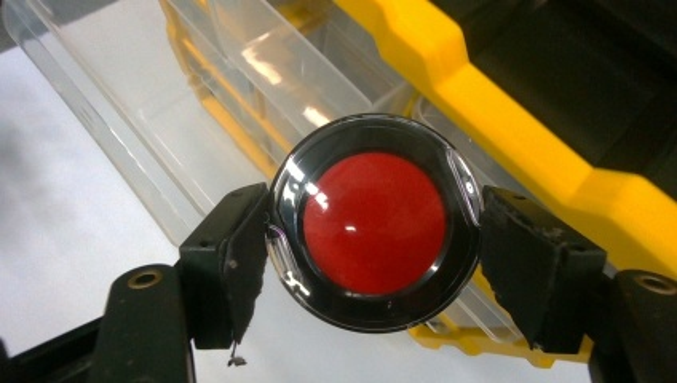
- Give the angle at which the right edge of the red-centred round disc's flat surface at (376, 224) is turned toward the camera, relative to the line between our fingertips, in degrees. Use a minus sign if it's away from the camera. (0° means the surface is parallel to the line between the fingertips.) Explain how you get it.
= Normal (right, down, forward): [-0.03, -0.01, -1.00]
Line between the fingertips: [1.00, 0.01, 0.01]
Result: 2
